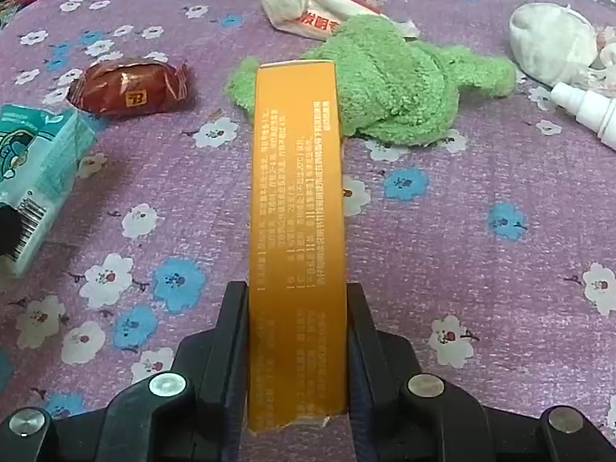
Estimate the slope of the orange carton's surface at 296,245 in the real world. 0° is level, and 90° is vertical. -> 20°
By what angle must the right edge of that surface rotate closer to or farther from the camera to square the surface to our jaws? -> turn it farther from the camera by 9°
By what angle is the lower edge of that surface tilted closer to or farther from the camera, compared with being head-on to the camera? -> closer by 17°
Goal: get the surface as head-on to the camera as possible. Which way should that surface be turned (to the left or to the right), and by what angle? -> turn it right by 8°
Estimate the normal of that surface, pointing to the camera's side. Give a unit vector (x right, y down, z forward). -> x=-0.12, y=-0.32, z=-0.94
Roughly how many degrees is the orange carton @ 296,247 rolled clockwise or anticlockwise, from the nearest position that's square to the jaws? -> 0°
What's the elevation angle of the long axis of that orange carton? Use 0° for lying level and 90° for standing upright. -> 19°
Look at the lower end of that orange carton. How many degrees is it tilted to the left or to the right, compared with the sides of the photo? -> 0°
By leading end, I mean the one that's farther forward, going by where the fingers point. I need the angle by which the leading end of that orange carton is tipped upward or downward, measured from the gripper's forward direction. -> up by 49°
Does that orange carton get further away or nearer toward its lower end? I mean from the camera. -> nearer
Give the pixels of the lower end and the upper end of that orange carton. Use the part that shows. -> 297,432 and 294,60
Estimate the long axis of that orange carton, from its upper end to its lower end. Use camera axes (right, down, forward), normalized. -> x=0.02, y=0.95, z=-0.33
